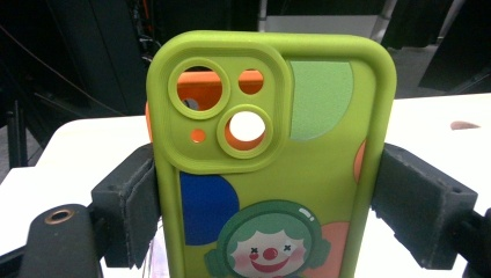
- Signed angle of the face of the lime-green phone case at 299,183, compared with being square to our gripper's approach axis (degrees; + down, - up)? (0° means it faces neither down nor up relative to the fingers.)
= 0
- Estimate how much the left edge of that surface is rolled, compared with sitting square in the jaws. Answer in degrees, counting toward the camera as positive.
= 6
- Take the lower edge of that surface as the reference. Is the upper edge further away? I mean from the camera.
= no
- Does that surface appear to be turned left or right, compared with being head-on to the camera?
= right
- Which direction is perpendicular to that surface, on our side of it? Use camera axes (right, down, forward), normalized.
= (0.10, 0.30, -0.95)
